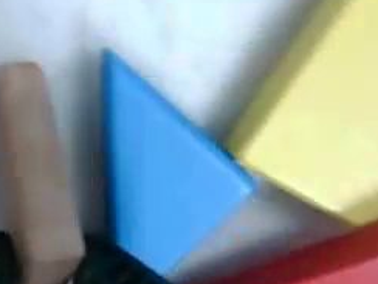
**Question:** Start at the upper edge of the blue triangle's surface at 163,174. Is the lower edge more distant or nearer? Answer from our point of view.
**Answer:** More distant.

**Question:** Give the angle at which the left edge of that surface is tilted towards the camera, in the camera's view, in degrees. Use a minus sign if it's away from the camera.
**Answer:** 6

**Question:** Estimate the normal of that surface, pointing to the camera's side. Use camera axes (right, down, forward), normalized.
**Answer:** x=0.14, y=0.24, z=-0.96

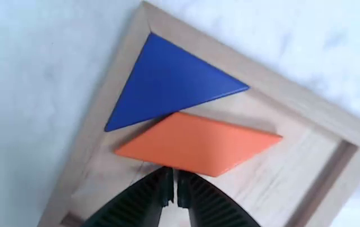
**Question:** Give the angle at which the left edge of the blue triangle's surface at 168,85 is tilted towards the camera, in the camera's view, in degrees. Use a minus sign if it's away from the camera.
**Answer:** -6

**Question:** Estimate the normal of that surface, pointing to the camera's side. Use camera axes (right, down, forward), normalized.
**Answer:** x=-0.06, y=0.09, z=-0.99

